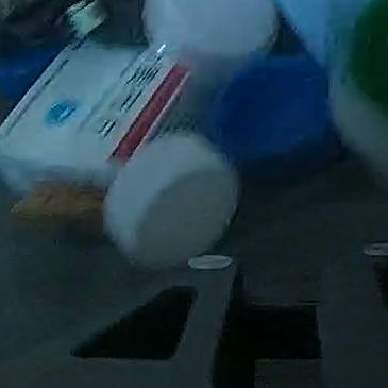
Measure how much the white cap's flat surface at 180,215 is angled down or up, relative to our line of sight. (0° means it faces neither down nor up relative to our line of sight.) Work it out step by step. Normal (right, down, forward): x=0.30, y=0.39, z=-0.87
Result: 26 deg down
